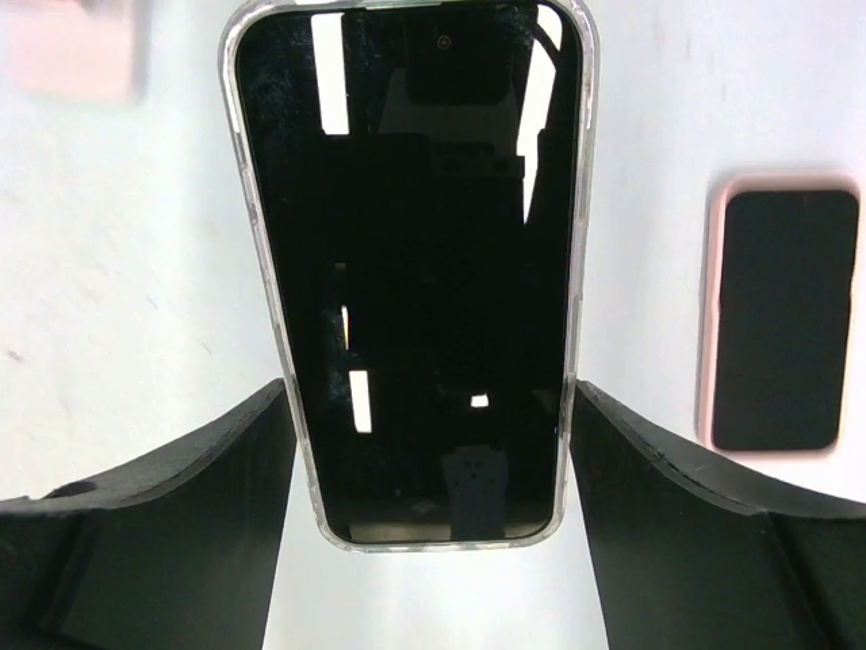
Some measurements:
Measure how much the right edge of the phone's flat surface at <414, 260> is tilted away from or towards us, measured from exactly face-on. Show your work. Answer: Normal (right, down, forward): x=0.01, y=0.46, z=-0.89
Result: towards by 1°
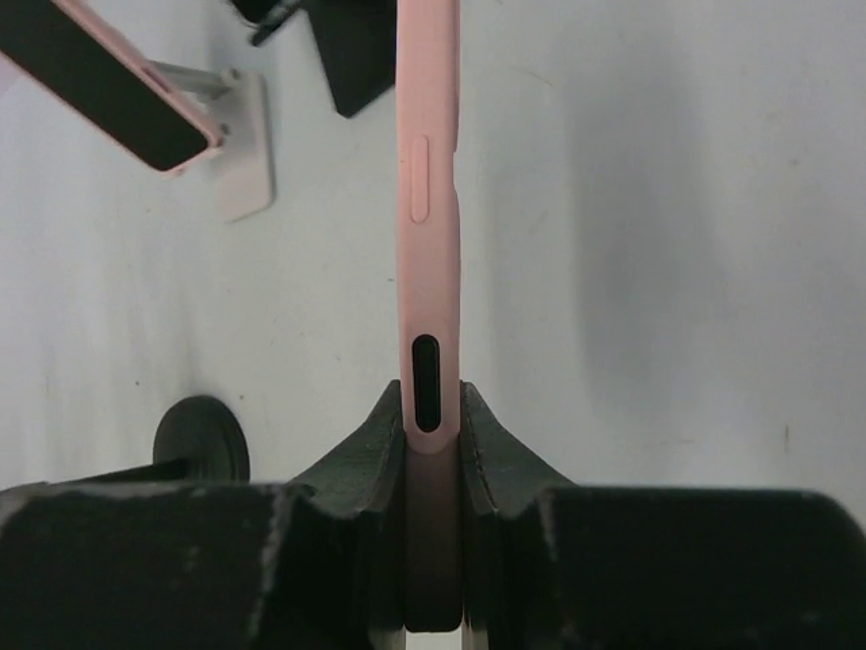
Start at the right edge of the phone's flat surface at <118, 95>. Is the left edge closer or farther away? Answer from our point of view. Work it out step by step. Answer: Normal (right, down, forward): x=-0.15, y=0.86, z=-0.49
Result: farther away
